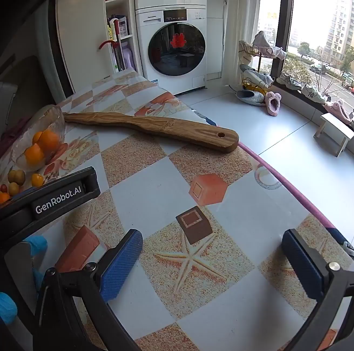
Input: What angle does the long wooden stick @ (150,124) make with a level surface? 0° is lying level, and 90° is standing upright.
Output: 1°.
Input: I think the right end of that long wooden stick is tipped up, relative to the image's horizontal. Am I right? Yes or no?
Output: No.
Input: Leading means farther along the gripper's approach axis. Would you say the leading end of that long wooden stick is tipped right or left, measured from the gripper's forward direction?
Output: Left.
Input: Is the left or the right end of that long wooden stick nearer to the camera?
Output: Right.
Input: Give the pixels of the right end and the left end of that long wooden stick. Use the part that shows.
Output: (238,143) and (63,116)
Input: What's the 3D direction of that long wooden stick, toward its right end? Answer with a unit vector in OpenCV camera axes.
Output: [0.88, 0.27, -0.40]
